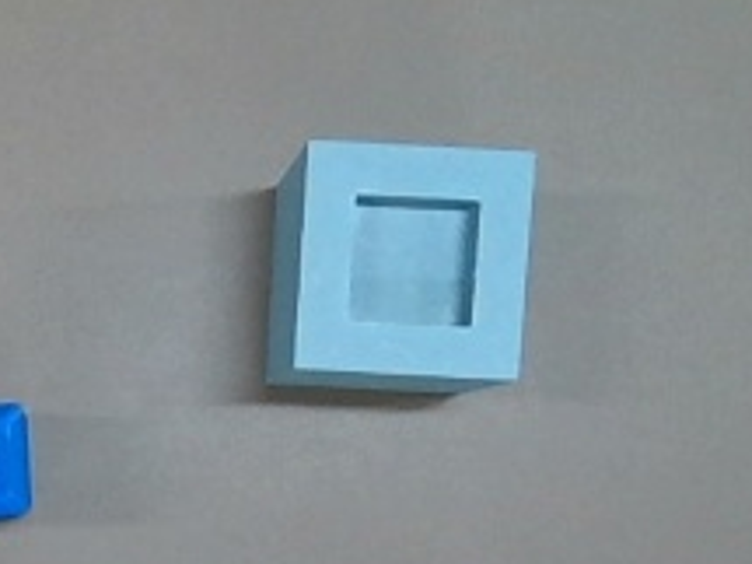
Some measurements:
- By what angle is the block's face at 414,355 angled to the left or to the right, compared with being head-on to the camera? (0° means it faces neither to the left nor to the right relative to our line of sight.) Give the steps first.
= Normal (right, down, forward): x=0.21, y=-0.15, z=-0.97
Result: 14 degrees to the right
